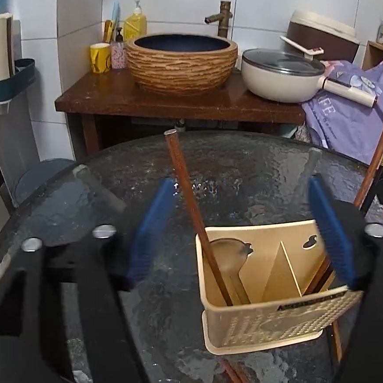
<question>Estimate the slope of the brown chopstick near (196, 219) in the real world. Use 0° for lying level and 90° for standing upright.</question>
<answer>71°</answer>
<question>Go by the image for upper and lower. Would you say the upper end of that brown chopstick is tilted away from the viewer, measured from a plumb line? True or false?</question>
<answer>True</answer>
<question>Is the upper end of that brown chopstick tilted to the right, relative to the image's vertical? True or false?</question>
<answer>False</answer>
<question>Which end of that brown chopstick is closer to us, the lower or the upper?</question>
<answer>Upper</answer>
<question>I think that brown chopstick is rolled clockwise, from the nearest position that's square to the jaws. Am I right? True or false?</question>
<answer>False</answer>
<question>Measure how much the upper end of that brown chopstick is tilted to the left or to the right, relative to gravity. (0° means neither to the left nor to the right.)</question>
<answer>16° left</answer>
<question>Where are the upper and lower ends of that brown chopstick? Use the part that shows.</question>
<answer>(169, 129) and (230, 306)</answer>
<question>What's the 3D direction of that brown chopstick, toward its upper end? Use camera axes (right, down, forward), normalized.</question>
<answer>[-0.25, -0.83, -0.49]</answer>
